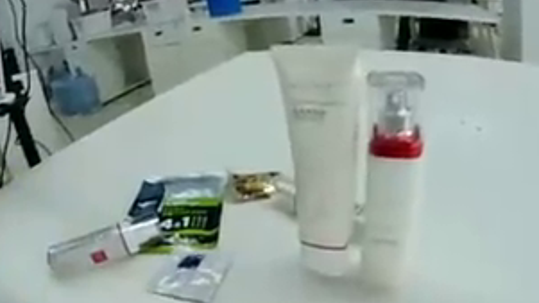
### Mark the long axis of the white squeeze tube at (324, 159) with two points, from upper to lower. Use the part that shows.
(313, 43) and (327, 275)

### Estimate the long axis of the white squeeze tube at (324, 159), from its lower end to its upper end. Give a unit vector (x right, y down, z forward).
x=-0.12, y=-0.92, z=-0.38

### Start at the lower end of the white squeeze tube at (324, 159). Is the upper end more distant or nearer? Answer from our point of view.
nearer

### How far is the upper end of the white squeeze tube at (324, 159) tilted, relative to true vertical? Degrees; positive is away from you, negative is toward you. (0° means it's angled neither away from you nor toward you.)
3

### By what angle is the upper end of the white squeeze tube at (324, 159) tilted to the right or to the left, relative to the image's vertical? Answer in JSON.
{"direction": "left", "degrees": 3}

